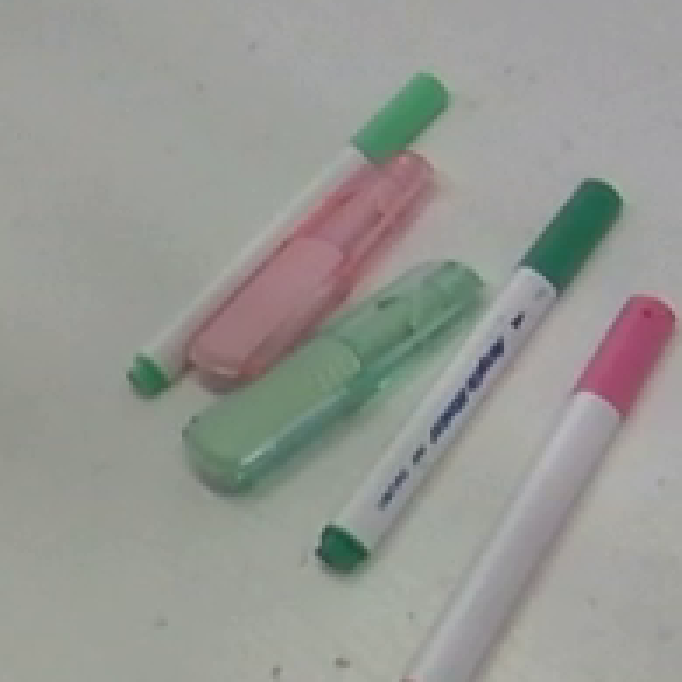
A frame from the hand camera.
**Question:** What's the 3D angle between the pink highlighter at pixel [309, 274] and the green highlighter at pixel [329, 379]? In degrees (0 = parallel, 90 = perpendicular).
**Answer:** 13 degrees

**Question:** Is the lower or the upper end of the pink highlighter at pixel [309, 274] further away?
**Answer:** upper

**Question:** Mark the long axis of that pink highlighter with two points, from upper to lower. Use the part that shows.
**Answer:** [421, 158] and [207, 380]

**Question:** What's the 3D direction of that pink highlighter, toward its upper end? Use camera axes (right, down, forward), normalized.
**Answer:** (0.60, -0.68, 0.42)

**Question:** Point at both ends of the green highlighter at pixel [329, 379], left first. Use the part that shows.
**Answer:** [200, 477] and [471, 271]

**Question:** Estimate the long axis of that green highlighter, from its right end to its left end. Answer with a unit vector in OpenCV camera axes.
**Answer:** (-0.74, 0.61, -0.27)

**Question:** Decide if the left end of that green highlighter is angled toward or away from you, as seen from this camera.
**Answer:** toward

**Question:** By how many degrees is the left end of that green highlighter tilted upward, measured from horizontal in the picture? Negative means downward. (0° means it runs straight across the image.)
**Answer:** -37

